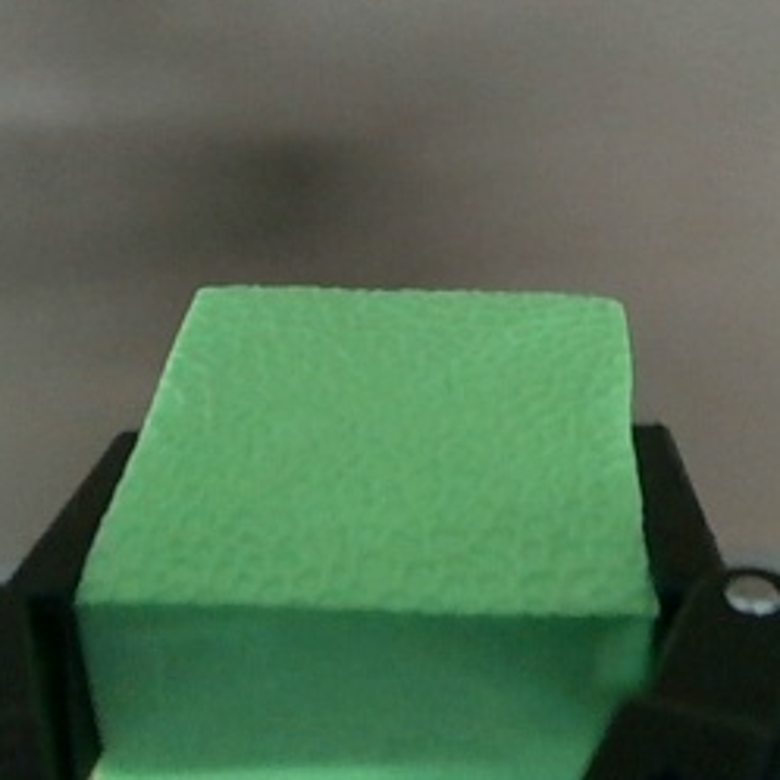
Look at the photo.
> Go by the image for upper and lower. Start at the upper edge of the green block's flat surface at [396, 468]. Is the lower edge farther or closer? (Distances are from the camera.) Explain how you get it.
Normal (right, down, forward): x=-0.04, y=-0.81, z=-0.58
Result: closer
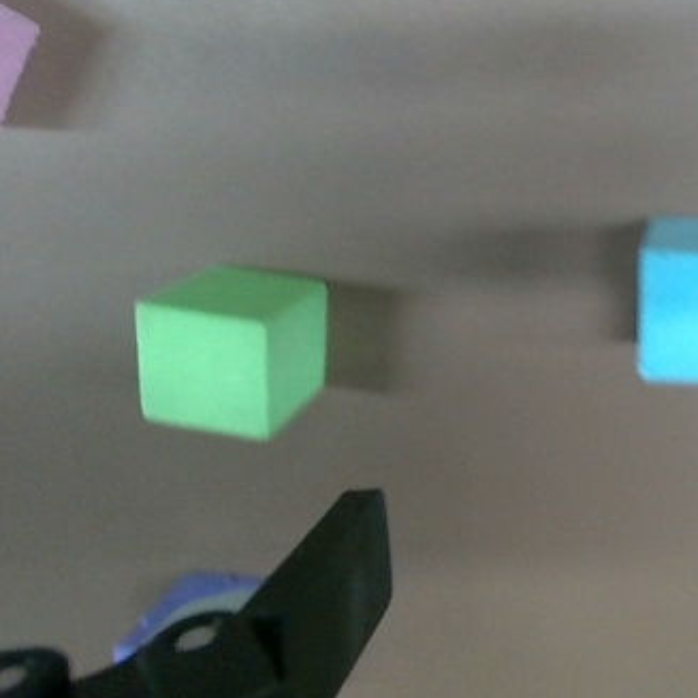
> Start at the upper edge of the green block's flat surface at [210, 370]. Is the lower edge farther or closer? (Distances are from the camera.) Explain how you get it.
Normal (right, down, forward): x=-0.39, y=0.40, z=-0.83
Result: farther
